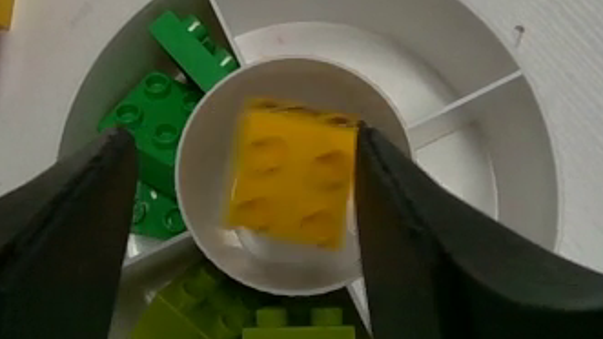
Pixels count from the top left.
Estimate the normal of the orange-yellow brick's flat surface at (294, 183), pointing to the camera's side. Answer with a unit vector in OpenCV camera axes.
[-0.06, 0.03, -1.00]

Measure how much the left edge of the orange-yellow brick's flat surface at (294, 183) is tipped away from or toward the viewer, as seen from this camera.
away from the viewer by 4 deg

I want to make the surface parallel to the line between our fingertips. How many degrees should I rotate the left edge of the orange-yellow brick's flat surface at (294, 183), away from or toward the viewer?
turn it toward the viewer by 5 deg

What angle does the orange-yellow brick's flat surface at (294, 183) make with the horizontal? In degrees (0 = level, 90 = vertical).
9 deg

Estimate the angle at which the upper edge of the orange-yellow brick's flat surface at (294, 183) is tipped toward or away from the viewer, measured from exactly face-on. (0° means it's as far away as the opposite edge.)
toward the viewer by 3 deg

